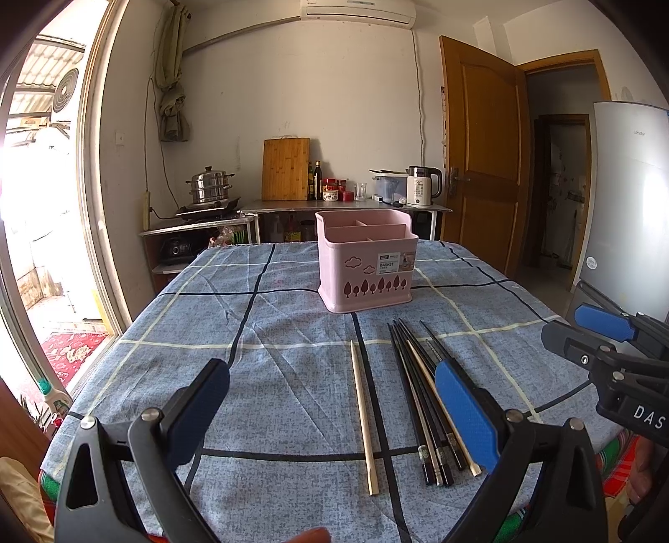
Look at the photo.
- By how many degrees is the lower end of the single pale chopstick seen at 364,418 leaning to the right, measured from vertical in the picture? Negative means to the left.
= 8
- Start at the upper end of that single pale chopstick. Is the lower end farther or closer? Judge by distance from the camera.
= Closer.
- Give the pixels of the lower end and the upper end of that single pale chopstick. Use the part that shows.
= 374,495 and 352,340
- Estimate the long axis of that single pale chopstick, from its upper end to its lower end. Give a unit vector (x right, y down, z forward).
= (0.04, 0.38, -0.92)
